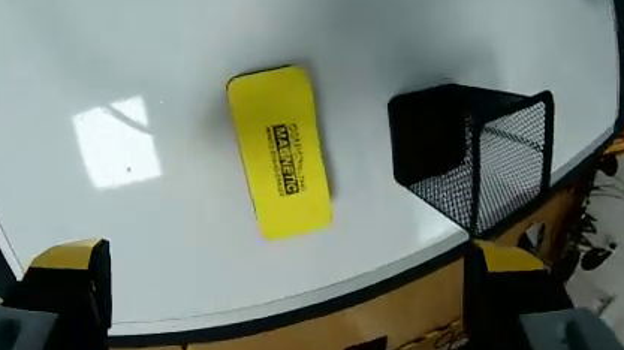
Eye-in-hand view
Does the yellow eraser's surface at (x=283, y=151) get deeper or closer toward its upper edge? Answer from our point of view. Closer.
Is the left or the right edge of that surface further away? Right.
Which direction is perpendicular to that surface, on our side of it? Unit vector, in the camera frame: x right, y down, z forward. [0.24, 0.34, -0.91]
